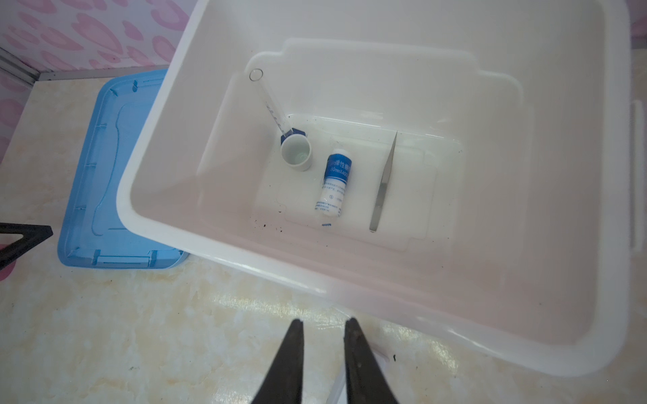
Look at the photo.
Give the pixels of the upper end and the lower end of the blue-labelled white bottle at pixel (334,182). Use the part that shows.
(342,148) and (327,215)

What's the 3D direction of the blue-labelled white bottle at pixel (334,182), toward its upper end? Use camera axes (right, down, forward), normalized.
[0.23, -0.95, 0.20]

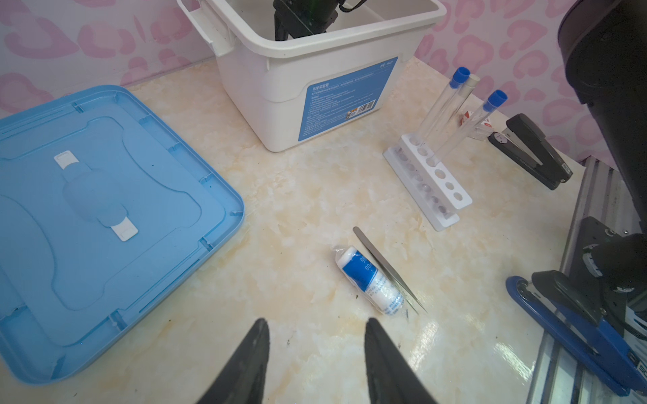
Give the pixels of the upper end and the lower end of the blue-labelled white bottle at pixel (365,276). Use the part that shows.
(337,246) and (397,311)

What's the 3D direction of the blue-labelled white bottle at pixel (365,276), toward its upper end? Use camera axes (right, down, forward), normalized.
[-0.69, -0.67, 0.27]

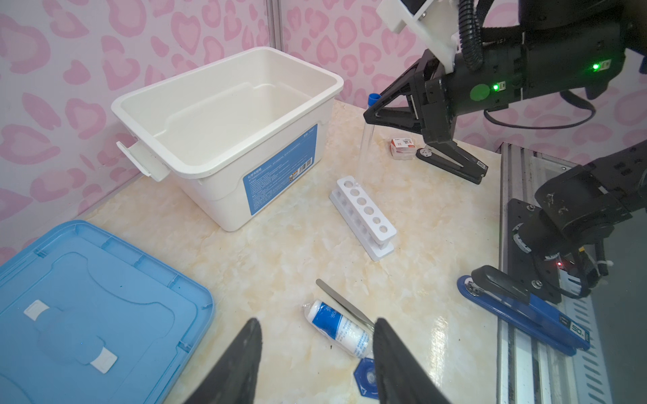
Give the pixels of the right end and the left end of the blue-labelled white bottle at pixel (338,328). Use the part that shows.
(373,354) and (307,304)

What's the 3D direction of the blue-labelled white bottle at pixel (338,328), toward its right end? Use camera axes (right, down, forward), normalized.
[0.85, 0.44, -0.29]

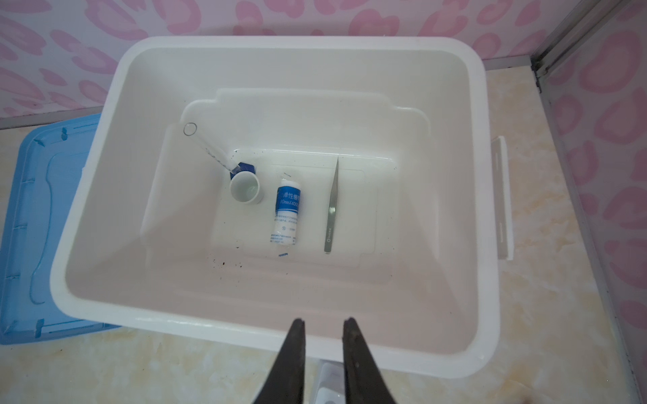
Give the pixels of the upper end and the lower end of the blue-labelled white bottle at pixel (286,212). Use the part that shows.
(291,180) and (282,244)

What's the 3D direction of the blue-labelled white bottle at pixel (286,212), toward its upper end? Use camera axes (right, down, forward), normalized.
[0.11, -0.97, 0.23]

